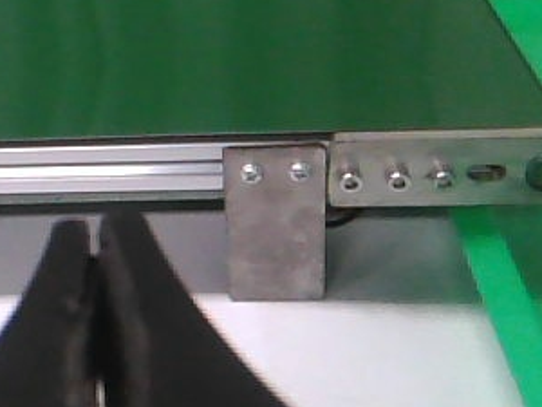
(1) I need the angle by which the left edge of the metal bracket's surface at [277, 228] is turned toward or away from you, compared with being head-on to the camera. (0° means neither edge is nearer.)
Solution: 5 degrees toward.
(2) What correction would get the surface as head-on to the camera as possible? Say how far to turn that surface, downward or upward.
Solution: Turn it 42 degrees up.
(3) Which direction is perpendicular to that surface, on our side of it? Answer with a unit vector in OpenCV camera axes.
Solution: [0.06, 0.65, -0.76]
